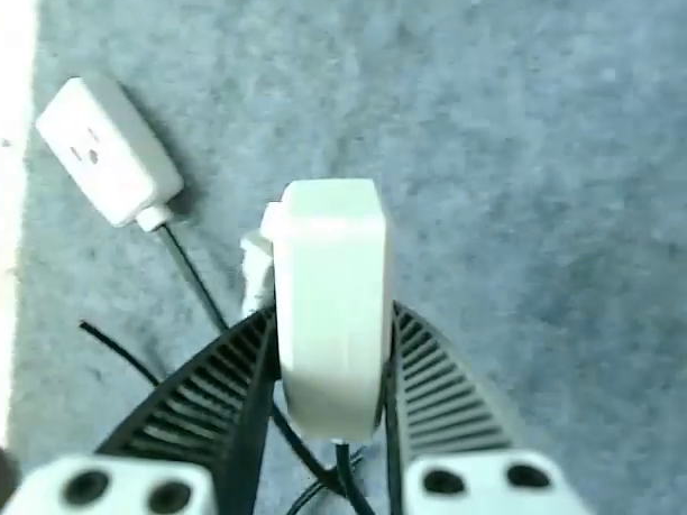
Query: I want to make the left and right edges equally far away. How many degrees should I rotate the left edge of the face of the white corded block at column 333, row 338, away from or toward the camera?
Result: Turn it toward the camera by 5 degrees
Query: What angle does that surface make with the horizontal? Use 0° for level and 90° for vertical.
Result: 18 degrees
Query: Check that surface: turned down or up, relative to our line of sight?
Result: Down
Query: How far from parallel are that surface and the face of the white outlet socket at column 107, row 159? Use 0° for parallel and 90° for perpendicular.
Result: 17 degrees
